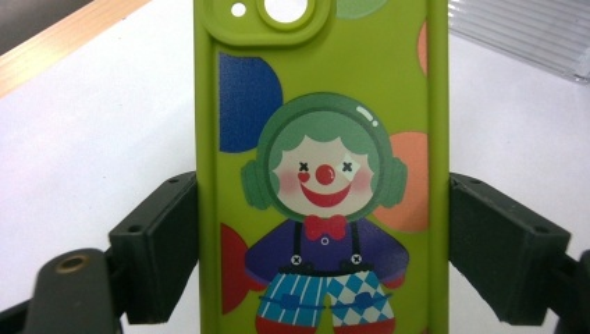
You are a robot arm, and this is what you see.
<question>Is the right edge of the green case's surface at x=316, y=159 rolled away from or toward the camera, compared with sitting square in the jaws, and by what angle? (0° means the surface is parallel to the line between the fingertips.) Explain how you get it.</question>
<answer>Normal (right, down, forward): (-0.03, 0.07, -1.00)
Line between the fingertips: (1.00, 0.01, 0.00)
Result: 1° toward the camera</answer>
